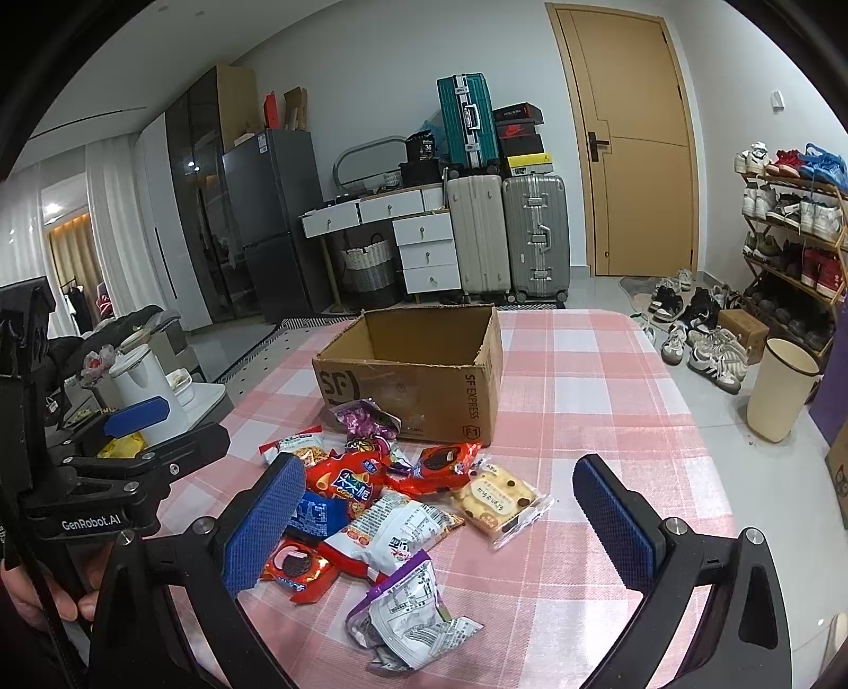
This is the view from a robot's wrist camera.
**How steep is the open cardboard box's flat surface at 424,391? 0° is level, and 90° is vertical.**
88°

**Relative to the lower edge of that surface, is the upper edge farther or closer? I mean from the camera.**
Closer

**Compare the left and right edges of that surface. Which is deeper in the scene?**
The left edge

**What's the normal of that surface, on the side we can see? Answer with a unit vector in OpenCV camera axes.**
x=-0.32, y=0.45, z=-0.83

